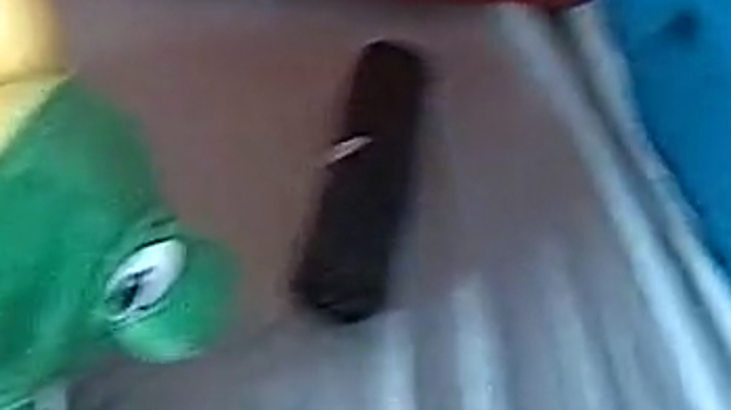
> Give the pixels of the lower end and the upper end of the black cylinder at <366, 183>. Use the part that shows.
<333, 325> and <395, 40>
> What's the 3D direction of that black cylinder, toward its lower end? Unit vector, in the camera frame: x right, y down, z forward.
(-0.15, 0.66, -0.74)
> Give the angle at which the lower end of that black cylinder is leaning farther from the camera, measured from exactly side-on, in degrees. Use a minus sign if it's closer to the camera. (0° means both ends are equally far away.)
-49
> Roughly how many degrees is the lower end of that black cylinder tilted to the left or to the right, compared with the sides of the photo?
Left by 12 deg.
